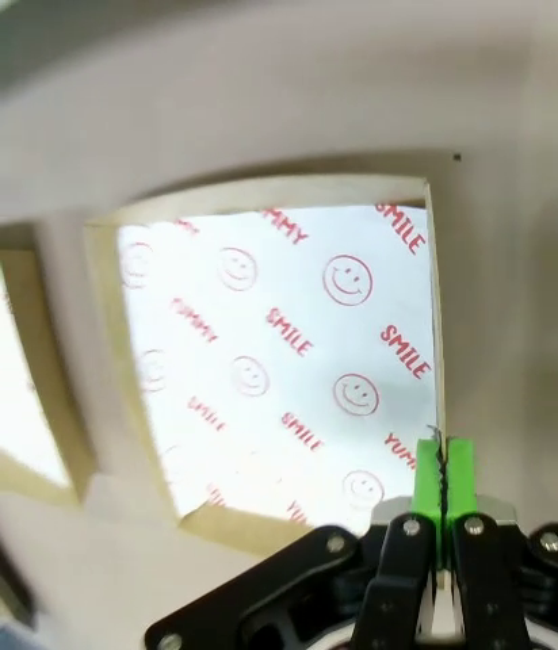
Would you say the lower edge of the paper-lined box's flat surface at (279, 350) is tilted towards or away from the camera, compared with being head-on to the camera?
away

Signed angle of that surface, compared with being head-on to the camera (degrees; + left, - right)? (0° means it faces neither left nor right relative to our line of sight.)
23

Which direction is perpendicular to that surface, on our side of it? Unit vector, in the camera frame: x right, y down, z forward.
[-0.37, 0.32, -0.87]

